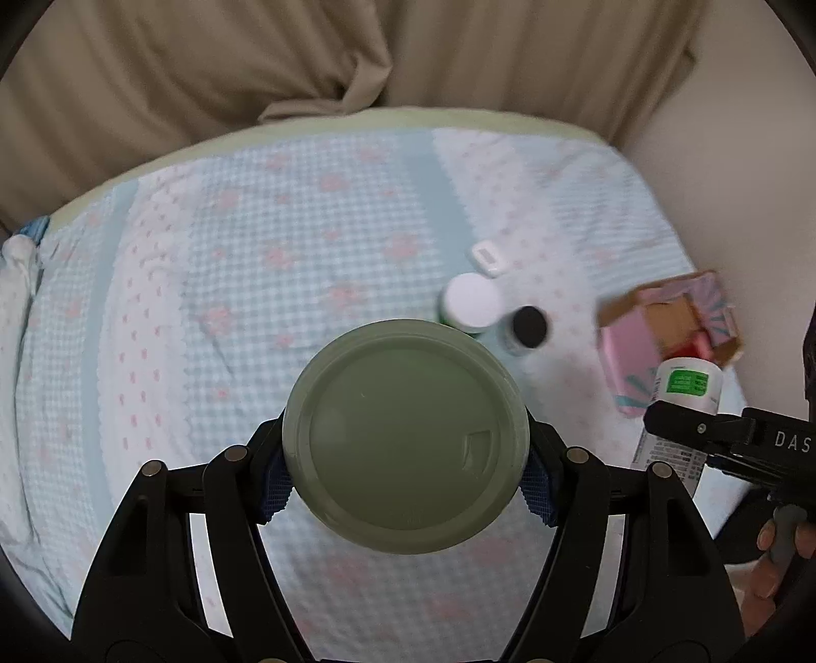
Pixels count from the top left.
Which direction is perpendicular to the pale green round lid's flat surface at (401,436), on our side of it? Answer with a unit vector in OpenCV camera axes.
[0.03, -0.25, -0.97]
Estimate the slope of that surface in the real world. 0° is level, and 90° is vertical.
8 degrees
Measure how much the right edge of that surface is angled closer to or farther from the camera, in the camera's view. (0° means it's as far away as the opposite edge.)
0 degrees
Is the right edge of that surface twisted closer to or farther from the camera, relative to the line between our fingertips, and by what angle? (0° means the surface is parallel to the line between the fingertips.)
1 degree farther
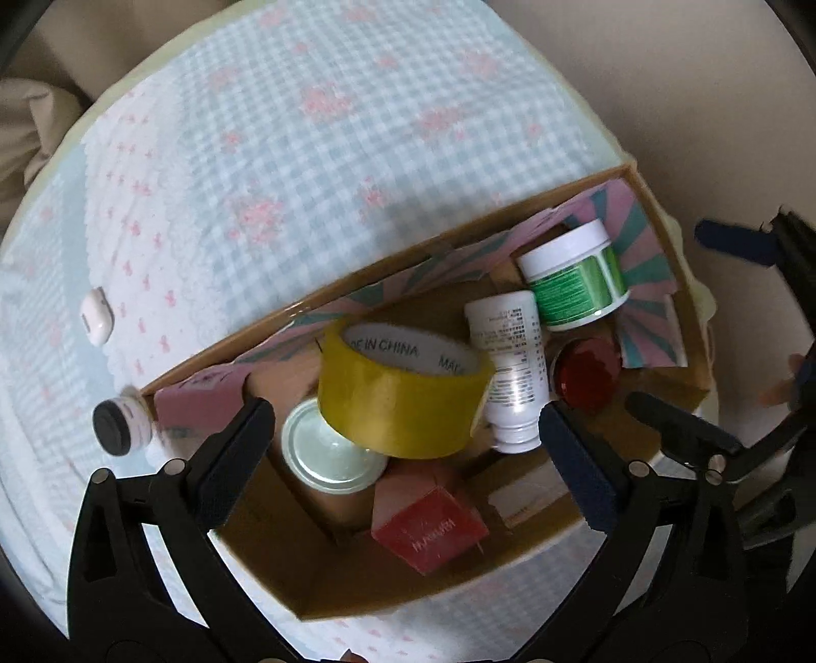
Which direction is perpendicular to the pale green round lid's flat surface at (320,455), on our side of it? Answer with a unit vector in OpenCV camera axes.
[0.09, -0.05, -0.99]
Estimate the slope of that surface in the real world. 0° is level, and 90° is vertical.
5 degrees
